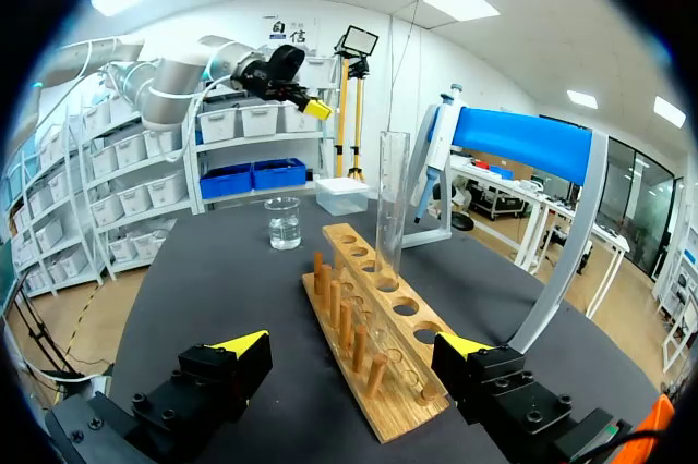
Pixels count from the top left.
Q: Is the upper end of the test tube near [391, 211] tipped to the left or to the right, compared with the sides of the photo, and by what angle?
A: Right by 4 degrees
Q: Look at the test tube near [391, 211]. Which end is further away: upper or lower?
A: Lower
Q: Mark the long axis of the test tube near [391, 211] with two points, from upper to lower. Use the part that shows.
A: [395, 132] and [385, 291]
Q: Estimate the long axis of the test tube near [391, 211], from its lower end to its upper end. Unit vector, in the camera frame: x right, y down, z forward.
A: [-0.02, -0.89, -0.45]
